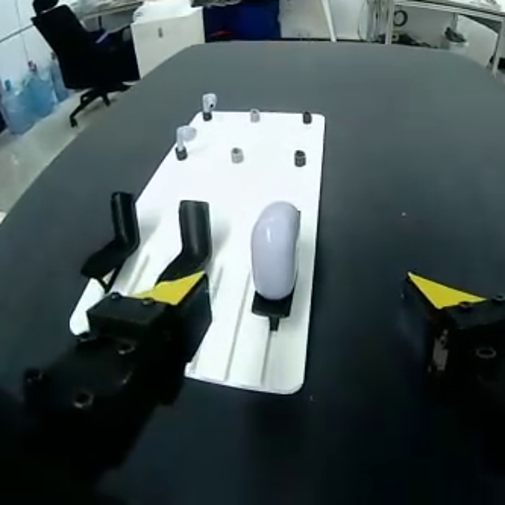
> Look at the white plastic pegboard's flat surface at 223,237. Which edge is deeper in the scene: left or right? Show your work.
Normal (right, down, forward): [-0.11, -0.60, -0.79]
Result: Left
